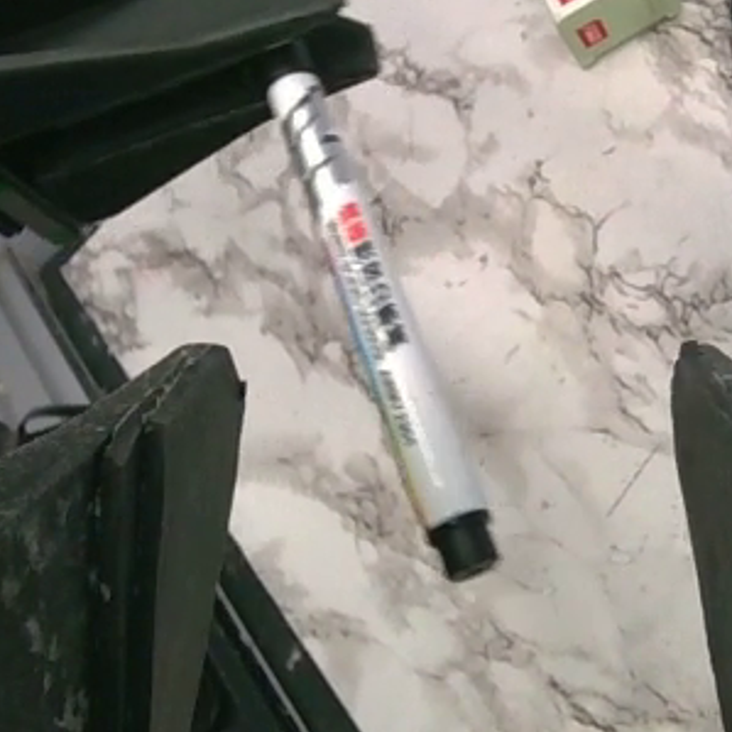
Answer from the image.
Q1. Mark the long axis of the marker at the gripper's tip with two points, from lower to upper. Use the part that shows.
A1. 473,576 and 292,71

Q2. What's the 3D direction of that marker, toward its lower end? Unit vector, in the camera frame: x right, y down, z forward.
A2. [0.29, 0.84, -0.46]

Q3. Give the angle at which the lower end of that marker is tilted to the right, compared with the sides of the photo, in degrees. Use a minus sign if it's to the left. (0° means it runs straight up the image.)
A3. 20

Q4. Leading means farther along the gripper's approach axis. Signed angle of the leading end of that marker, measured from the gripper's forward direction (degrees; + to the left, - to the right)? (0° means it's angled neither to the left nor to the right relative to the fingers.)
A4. 20

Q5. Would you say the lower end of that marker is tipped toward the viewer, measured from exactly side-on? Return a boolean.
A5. True

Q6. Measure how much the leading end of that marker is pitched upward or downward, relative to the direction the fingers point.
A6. 6 degrees up

